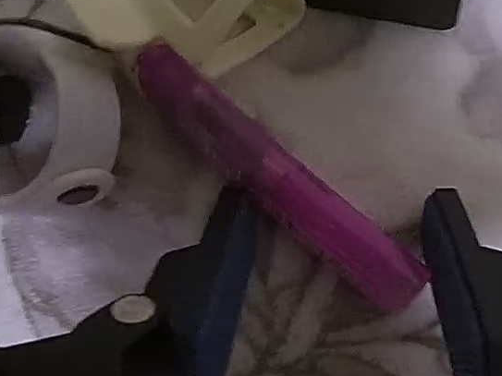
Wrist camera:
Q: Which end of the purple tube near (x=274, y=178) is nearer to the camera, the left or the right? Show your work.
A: Ends: left (x=140, y=52); right (x=415, y=296)
Axis, right to left (right, down, forward): (-0.72, -0.66, 0.19)
Result: Right.
